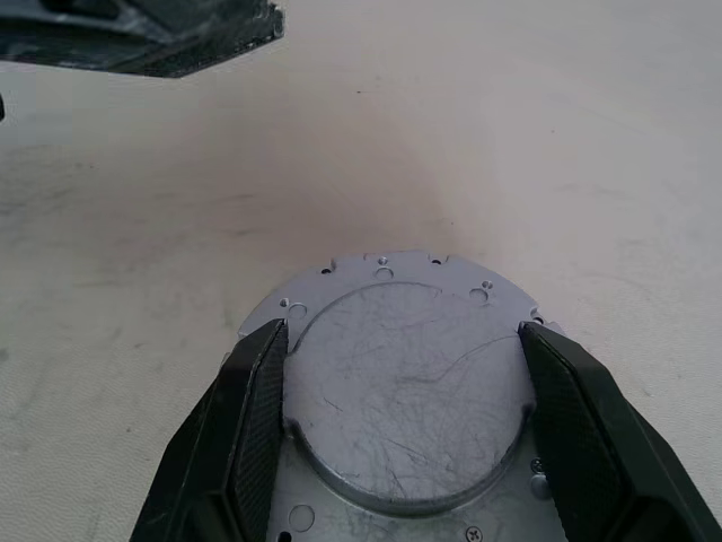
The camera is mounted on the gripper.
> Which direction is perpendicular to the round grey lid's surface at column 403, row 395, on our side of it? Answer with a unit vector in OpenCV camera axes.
(0.02, -0.66, -0.75)
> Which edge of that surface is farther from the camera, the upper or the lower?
upper
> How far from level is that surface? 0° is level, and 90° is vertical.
2°
